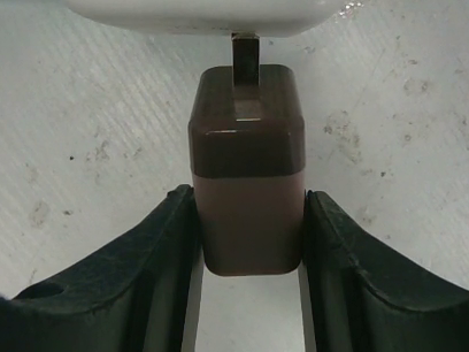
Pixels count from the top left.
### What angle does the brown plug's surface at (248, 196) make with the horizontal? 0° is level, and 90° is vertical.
8°

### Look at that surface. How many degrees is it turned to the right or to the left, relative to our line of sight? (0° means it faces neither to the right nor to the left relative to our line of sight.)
2° to the right

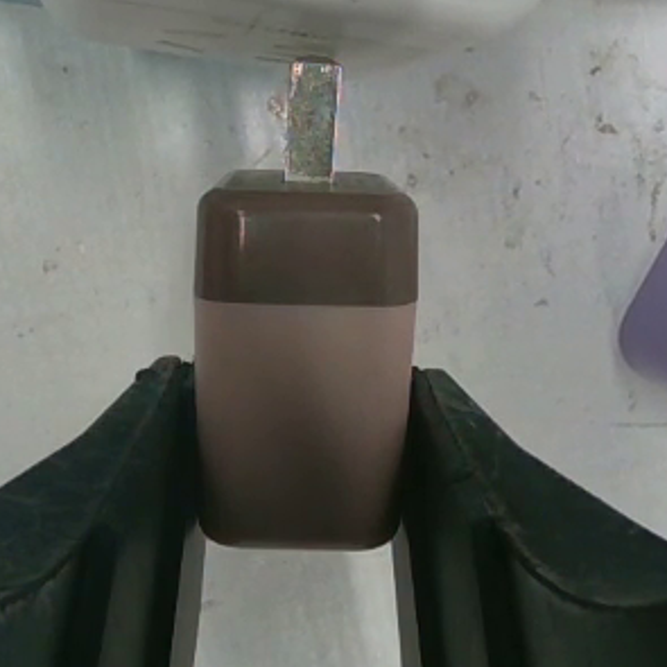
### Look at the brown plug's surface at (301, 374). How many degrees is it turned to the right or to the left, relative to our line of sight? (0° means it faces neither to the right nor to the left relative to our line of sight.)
2° to the right

